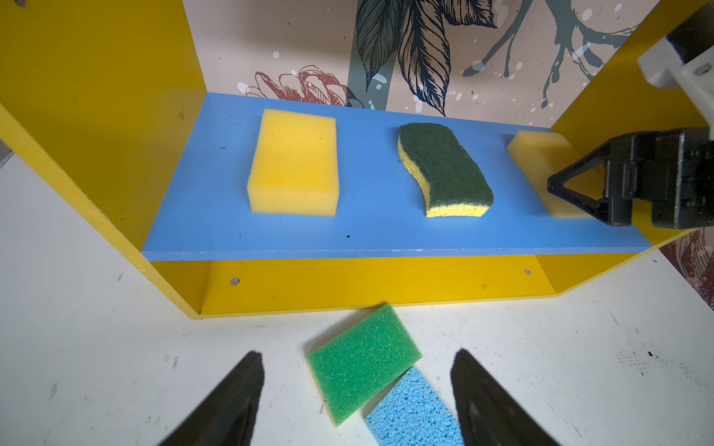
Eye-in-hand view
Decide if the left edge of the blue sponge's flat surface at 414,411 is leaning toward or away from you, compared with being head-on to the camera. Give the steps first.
Normal (right, down, forward): (0.17, -0.58, -0.80)
Result: Toward me
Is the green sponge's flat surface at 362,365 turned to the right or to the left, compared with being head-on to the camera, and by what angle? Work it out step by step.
Normal (right, down, forward): (0.18, -0.56, -0.81)
Result: 12° to the right
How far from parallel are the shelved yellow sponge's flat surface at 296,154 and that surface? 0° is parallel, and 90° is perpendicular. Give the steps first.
Normal (right, down, forward): (0.18, -0.56, -0.81)
Other normal: (0.18, -0.56, -0.81)
Result: 0°
